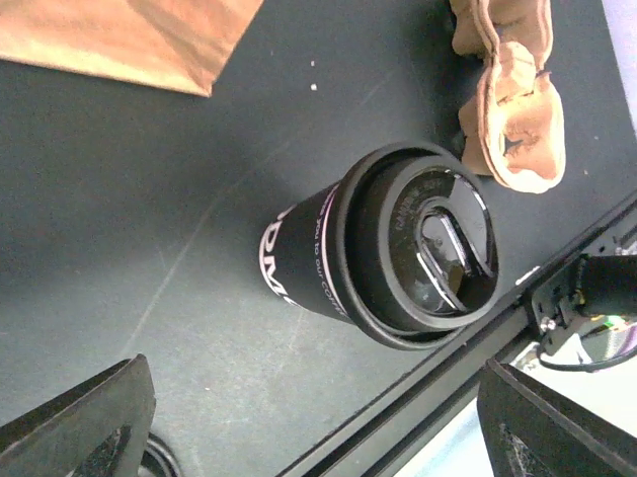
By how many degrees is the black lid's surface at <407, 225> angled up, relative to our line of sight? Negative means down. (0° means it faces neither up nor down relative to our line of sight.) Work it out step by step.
Normal (right, down, forward): x=0.48, y=-0.10, z=-0.87
Result: 9
